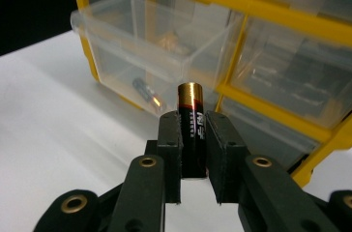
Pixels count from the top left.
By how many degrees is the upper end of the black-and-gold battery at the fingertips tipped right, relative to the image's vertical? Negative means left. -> -5
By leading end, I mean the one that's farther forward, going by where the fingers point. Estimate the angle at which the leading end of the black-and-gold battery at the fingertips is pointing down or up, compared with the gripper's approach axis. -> Up by 49°.
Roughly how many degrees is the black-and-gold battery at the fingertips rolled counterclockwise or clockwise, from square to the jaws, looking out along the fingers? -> Counterclockwise by 3°.
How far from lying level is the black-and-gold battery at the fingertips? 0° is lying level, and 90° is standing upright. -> 20°.
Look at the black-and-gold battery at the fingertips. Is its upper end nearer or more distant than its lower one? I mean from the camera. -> More distant.
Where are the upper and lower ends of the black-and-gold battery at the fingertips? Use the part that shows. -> (188, 82) and (196, 177)
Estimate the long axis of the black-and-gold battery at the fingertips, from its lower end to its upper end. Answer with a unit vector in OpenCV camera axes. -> x=-0.04, y=-0.92, z=0.39
